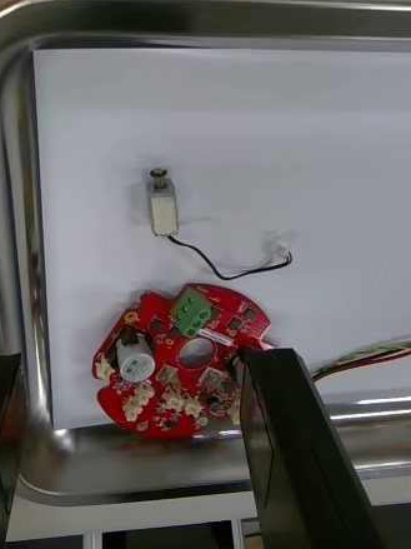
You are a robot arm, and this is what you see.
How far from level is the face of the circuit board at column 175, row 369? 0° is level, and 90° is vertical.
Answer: 10°
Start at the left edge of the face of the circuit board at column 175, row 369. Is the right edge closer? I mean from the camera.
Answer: no
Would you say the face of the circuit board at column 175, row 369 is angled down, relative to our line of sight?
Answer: yes
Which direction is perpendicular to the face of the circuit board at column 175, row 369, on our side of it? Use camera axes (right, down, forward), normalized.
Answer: (0.32, 0.53, -0.79)
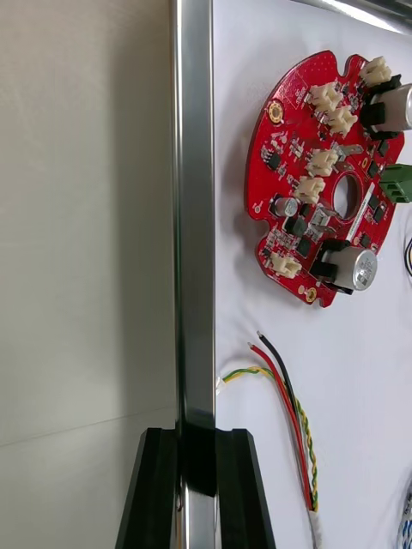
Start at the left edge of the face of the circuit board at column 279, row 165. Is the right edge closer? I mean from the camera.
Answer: no
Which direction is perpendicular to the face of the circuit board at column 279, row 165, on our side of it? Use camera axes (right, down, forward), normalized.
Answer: (0.48, 0.16, -0.86)
